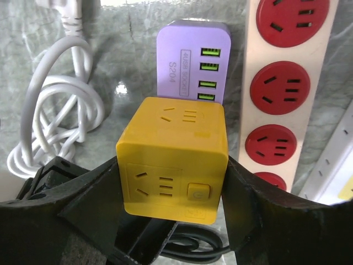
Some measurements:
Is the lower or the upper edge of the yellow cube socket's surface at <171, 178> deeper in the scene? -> The lower edge.
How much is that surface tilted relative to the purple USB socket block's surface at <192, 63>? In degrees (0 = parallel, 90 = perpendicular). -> 4 deg.
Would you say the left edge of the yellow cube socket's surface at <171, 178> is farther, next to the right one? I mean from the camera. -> Yes.
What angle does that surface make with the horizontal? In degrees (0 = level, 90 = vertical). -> 7 deg.
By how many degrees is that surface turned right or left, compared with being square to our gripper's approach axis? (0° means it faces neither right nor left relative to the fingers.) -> 7 deg left.
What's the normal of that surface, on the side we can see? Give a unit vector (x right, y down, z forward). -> [-0.14, 0.50, -0.86]
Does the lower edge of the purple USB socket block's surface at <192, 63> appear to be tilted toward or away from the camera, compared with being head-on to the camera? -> Away from the camera.
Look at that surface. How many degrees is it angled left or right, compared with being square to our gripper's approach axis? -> 11 deg left.
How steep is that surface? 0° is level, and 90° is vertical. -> 3 deg.
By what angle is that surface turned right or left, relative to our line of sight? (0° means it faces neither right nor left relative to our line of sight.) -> 9 deg left.
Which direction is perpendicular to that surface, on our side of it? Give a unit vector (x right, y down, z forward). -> [-0.21, 0.49, -0.84]
